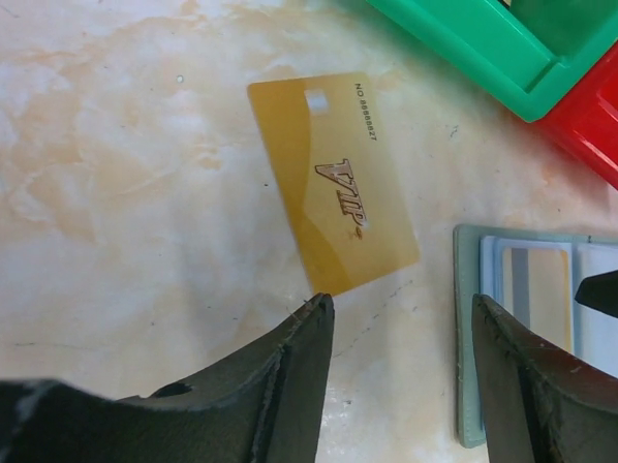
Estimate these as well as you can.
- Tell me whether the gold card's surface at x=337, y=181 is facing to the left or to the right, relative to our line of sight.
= Right
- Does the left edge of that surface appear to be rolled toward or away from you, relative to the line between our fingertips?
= Toward
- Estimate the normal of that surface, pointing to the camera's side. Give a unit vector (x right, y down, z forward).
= (0.38, -0.10, -0.92)
